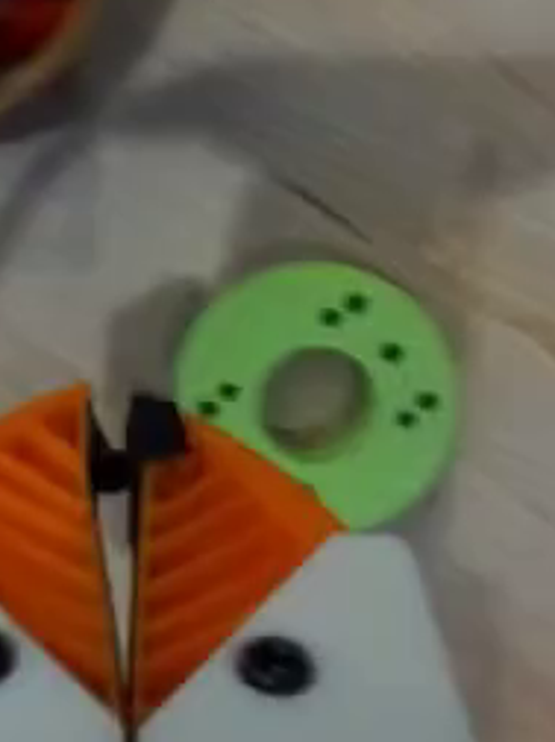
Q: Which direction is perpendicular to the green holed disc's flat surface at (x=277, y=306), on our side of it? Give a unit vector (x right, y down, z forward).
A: (0.09, 0.19, -0.98)
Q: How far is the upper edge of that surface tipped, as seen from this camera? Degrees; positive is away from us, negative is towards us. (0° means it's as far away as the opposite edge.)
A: -8
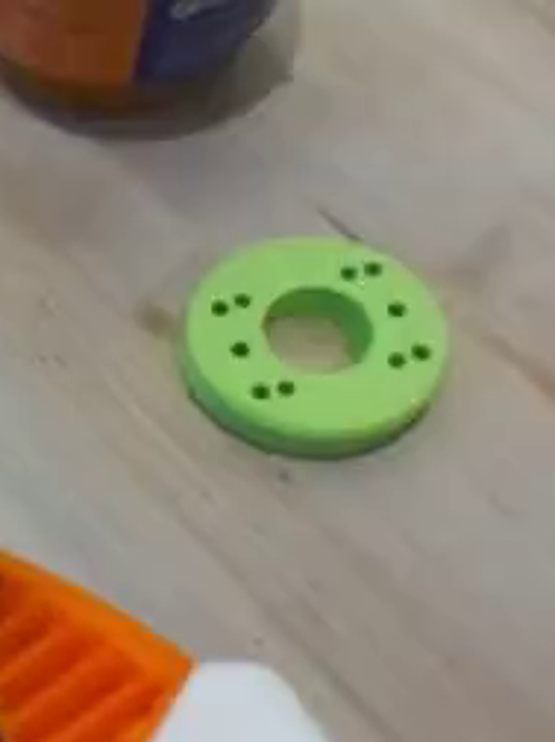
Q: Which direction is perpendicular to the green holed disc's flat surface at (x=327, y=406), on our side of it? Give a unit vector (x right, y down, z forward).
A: (0.26, -0.49, -0.83)
